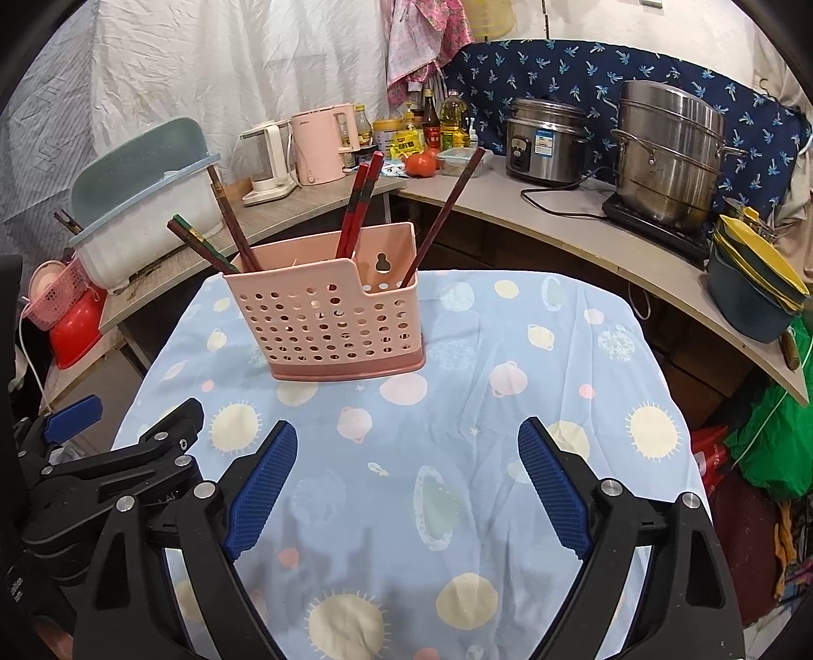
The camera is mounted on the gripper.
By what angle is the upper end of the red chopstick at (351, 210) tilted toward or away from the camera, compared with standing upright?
toward by 4°
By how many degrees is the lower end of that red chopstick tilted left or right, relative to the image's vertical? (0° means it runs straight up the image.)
left by 15°
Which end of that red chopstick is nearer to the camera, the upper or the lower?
upper
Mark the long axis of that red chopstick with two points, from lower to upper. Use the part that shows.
(338, 258) and (364, 162)
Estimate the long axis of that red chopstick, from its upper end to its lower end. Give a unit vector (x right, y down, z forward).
[-0.31, 0.72, 0.62]
